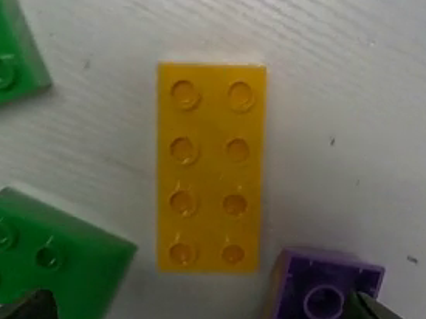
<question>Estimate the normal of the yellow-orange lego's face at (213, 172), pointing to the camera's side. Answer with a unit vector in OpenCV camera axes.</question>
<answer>(-0.03, 0.16, -0.99)</answer>
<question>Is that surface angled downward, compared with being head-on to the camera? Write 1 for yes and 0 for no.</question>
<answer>1</answer>
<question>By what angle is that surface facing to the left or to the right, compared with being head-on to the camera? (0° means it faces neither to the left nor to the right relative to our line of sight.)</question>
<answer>2° left</answer>
